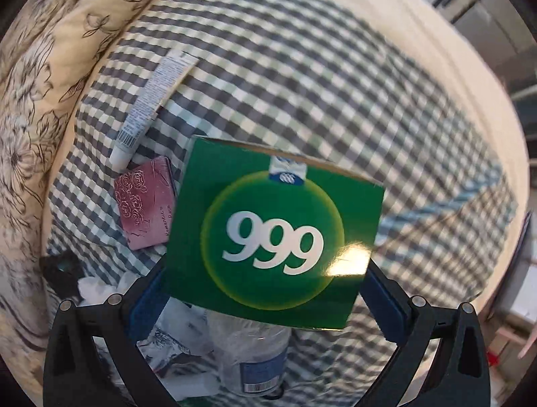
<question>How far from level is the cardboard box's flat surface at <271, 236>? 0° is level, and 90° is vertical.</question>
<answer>6 degrees.</answer>
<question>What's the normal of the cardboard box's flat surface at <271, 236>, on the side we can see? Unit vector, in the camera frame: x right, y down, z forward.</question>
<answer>[-0.01, 0.01, -1.00]</answer>
